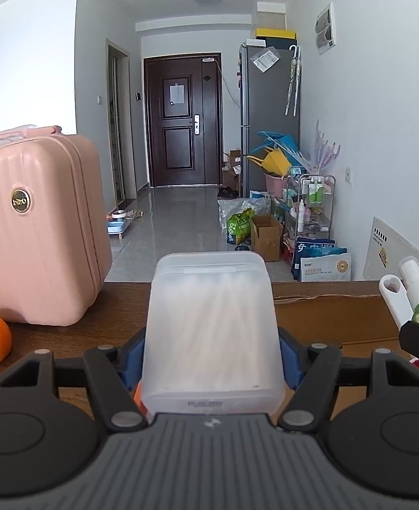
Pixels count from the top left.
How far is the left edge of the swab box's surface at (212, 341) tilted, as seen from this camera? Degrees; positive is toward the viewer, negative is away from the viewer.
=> 0
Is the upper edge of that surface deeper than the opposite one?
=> yes
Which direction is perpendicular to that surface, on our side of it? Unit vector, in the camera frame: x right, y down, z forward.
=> (-0.01, -0.70, -0.71)
